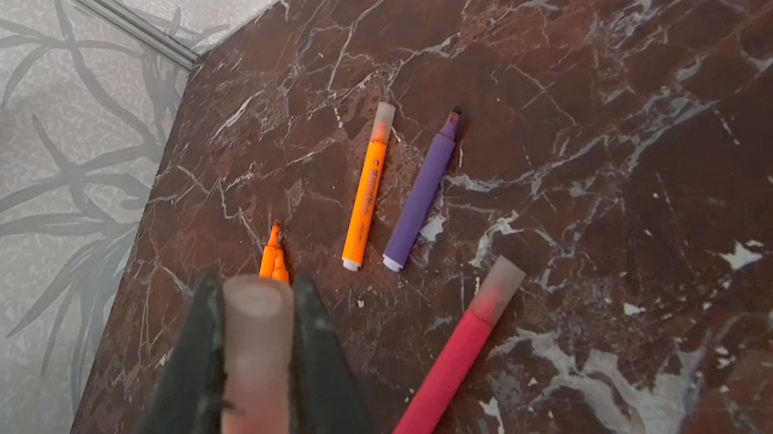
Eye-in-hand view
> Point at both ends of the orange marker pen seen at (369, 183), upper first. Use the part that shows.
(387, 103) and (349, 269)
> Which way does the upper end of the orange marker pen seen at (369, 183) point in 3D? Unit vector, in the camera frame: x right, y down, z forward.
(0.26, -0.95, 0.20)
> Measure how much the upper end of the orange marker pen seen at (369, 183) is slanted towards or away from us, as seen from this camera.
14 degrees away from us
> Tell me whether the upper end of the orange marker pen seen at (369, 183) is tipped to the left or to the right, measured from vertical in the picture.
To the right
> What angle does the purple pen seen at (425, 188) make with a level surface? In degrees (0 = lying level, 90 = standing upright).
0 degrees
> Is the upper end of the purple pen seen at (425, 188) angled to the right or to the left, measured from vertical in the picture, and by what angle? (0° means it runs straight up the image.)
23 degrees to the right
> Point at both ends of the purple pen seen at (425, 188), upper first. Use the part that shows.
(458, 111) and (390, 269)
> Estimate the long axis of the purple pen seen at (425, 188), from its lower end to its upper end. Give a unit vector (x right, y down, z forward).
(0.46, -0.89, -0.01)
